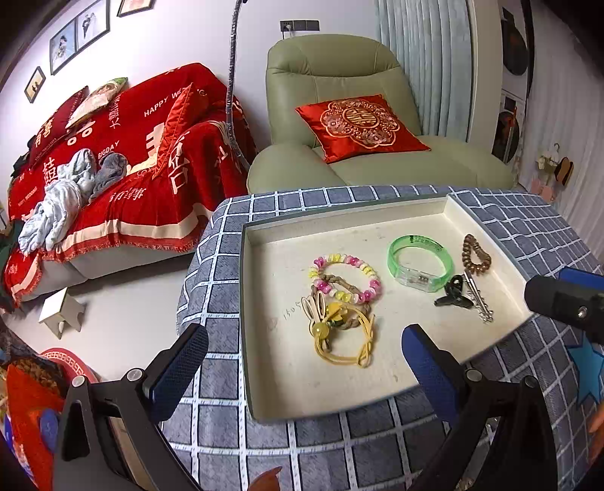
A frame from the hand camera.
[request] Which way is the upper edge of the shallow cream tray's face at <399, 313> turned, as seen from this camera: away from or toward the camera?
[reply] away
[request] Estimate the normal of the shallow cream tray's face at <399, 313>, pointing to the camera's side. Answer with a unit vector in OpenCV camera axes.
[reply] x=-0.09, y=-0.74, z=-0.66
